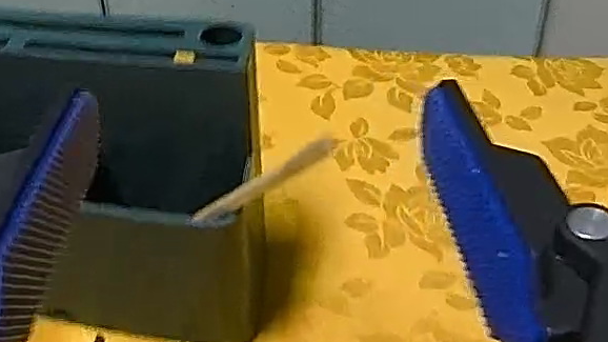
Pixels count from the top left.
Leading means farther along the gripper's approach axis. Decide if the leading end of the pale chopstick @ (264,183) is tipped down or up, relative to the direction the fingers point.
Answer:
Down.
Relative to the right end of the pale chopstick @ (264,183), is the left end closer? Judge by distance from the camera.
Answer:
No.
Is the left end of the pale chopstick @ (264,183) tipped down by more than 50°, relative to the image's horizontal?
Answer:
No.
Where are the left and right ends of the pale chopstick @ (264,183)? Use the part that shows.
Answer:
(192,222) and (335,141)
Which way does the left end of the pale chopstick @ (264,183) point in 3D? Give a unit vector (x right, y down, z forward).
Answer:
[-0.59, 0.34, 0.73]
